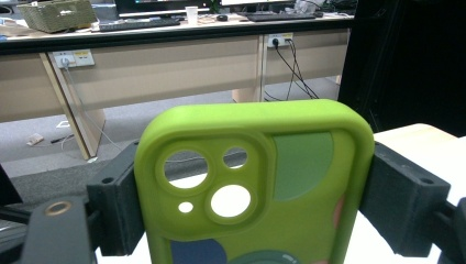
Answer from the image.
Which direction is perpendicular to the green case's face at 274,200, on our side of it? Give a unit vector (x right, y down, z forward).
(0.12, 0.37, -0.92)
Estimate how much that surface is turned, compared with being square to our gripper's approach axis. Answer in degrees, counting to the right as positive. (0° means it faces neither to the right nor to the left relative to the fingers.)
7
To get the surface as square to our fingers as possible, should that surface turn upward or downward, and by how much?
turn it 5 degrees upward
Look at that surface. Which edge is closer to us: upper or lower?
the upper edge
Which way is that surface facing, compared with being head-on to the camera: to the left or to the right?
to the right
